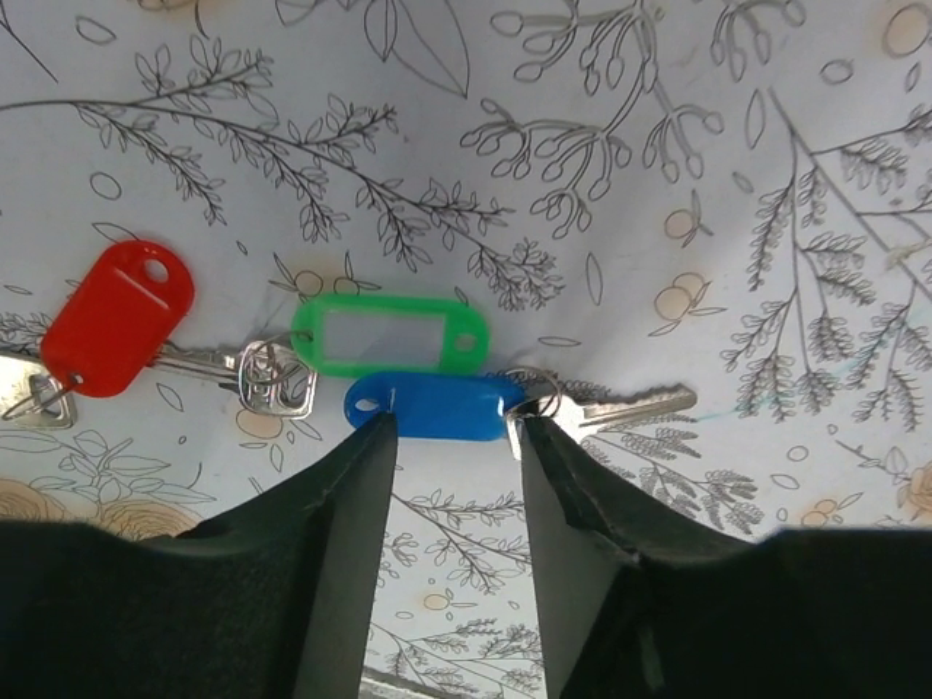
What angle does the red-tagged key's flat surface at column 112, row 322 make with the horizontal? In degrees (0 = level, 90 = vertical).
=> 6 degrees
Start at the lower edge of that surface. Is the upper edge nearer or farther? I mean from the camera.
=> nearer
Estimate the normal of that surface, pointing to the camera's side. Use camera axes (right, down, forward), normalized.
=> x=0.06, y=0.41, z=-0.91
